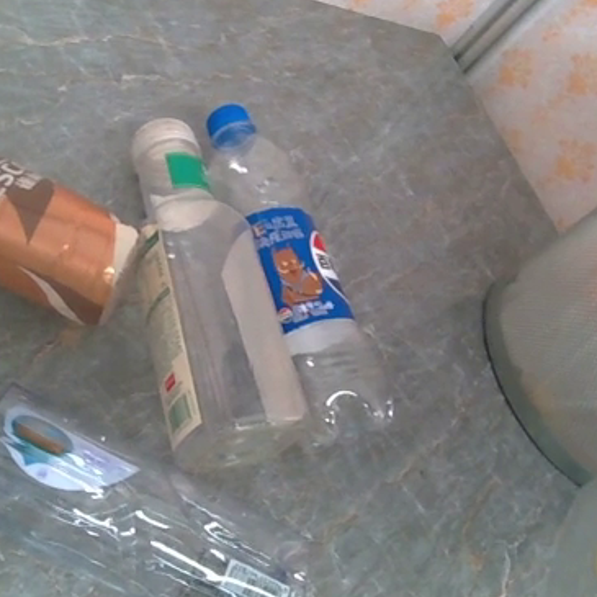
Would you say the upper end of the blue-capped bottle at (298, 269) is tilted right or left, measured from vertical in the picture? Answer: Left.
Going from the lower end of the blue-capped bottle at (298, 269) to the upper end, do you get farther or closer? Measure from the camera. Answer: Farther.
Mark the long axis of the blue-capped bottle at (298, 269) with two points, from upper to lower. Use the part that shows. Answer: (228, 103) and (367, 434)
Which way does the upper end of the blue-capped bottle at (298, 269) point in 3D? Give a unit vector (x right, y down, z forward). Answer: [-0.35, -0.86, 0.37]
